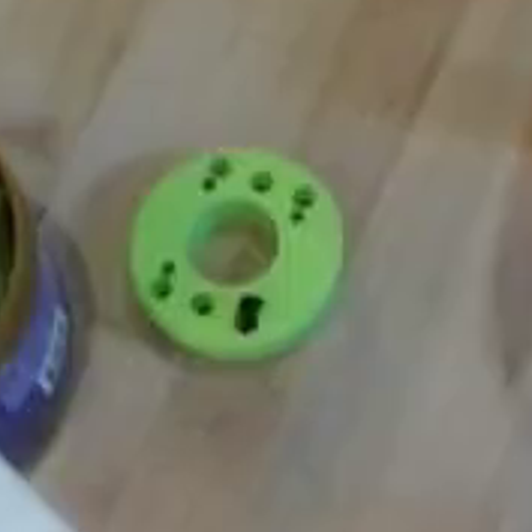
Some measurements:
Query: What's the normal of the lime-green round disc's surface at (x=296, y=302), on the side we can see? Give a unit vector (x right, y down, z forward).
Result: (-0.11, -0.43, -0.90)
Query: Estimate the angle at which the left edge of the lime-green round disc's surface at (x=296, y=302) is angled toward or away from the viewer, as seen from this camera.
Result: 5° away
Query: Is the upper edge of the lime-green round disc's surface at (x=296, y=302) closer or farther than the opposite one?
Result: farther
